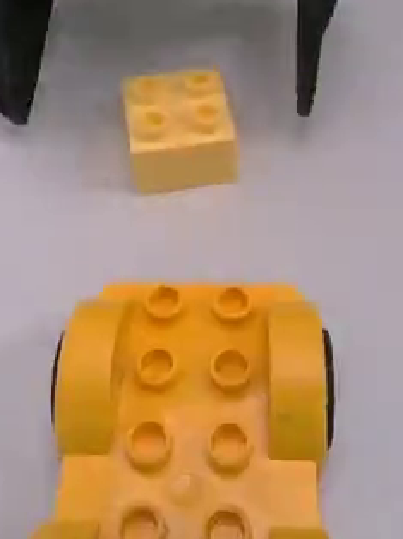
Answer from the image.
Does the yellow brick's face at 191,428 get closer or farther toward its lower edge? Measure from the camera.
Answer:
closer
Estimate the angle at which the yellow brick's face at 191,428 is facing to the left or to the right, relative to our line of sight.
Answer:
2° left
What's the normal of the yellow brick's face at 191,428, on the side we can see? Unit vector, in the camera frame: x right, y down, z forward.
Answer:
(-0.02, -0.56, -0.83)
